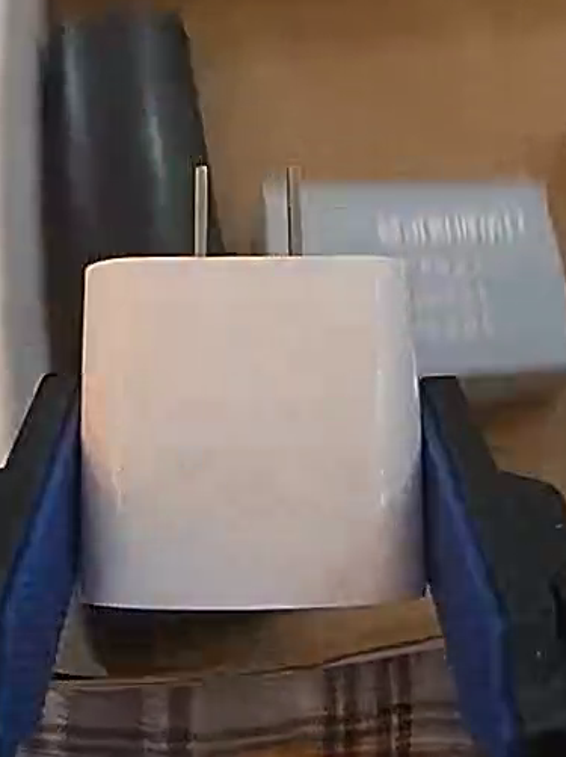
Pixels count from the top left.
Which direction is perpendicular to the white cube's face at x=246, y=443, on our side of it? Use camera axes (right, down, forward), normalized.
[0.01, -0.13, -0.99]
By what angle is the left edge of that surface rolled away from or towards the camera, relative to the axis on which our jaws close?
away by 2°
